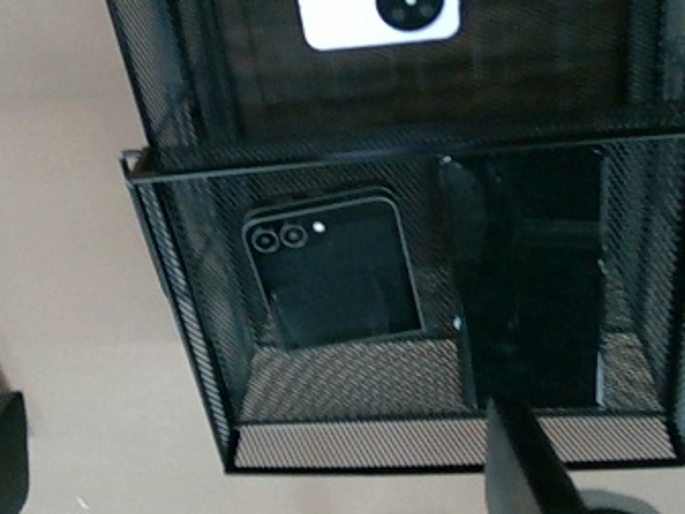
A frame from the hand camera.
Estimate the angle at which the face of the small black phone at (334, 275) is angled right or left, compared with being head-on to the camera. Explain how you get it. Normal (right, down, forward): [-0.01, 0.62, -0.79]
Result: Left by 1°.
